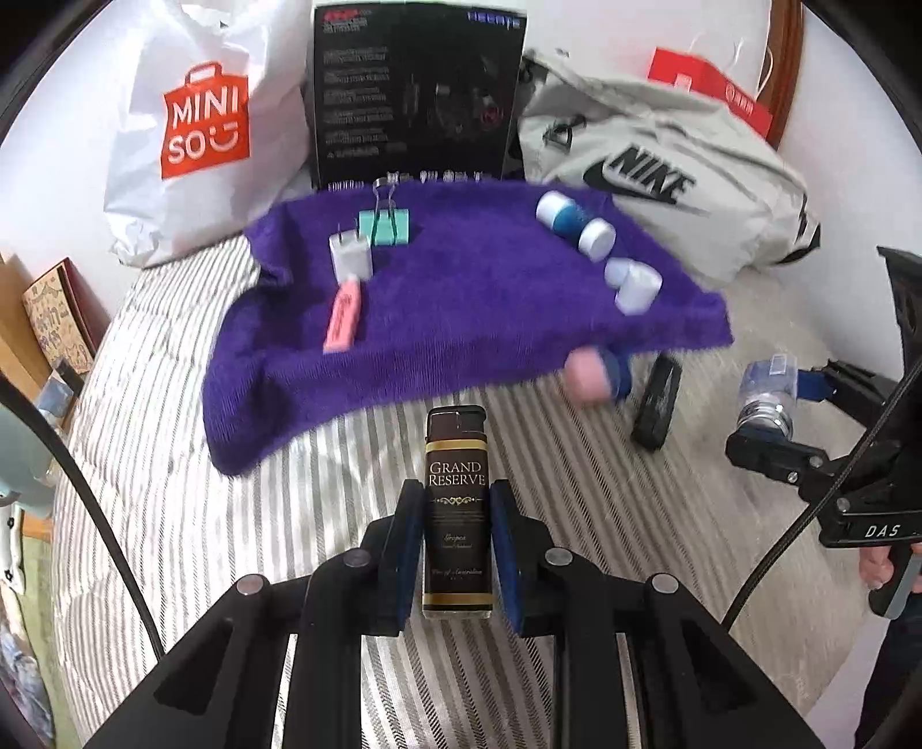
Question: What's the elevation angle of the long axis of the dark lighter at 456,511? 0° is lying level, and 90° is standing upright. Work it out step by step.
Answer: Ends: upper 455,405; lower 457,617
Axis, lower to upper (right, down, forward): x=-0.01, y=-0.80, z=0.60
Up: x=0.09, y=-0.63, z=-0.78
Result: 2 degrees

